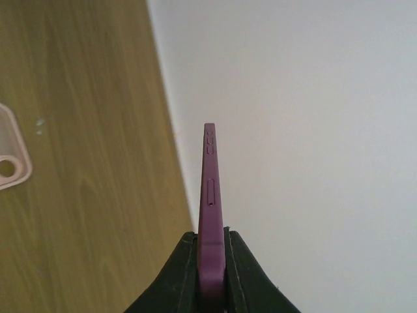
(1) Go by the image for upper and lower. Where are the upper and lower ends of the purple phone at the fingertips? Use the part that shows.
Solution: [210, 123] and [212, 312]
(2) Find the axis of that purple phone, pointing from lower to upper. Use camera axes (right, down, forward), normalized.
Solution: (0.00, -0.46, 0.89)
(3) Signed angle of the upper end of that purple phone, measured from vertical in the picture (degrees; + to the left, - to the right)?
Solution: 1
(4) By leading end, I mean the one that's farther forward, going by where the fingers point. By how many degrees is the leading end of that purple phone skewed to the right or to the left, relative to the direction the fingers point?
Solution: 0°.
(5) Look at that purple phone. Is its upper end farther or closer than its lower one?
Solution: Farther.
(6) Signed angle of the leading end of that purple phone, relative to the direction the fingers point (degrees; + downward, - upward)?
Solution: -1
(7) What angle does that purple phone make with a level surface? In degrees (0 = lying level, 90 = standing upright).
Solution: 19°.
